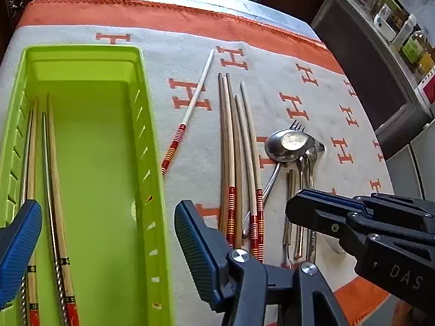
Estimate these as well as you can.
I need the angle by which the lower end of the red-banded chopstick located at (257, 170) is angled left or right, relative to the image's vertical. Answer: 6 degrees right
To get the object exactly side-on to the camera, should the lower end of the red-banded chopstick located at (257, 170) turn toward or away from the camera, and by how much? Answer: Turn it 30 degrees away from the camera
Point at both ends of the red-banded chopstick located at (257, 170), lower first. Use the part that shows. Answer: (260, 261) and (241, 81)
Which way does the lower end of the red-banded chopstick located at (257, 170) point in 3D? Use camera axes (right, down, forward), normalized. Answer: [0.04, 0.88, -0.48]
